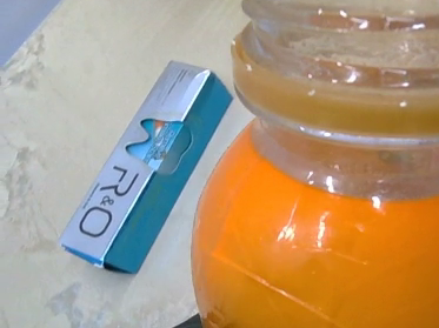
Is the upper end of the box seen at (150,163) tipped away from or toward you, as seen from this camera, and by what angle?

11° away from me

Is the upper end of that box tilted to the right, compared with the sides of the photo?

yes

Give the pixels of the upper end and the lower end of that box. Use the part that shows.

(201,65) and (98,266)

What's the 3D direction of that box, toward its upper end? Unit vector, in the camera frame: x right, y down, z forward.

x=0.41, y=-0.88, z=0.25

